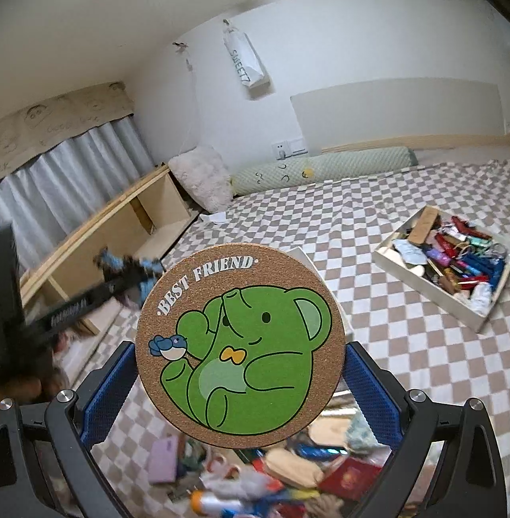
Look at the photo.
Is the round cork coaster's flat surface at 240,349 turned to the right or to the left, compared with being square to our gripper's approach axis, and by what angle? to the left by 1°
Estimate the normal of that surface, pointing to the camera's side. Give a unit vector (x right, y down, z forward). [0.05, -0.33, -0.94]
